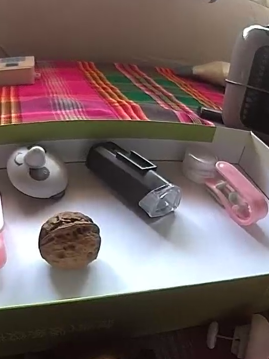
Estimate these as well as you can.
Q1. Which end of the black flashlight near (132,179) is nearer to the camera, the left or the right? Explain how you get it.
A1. Ends: right (173,212); left (90,147)
Axis, left to right (right, down, forward): (0.67, 0.53, -0.52)
Result: Right

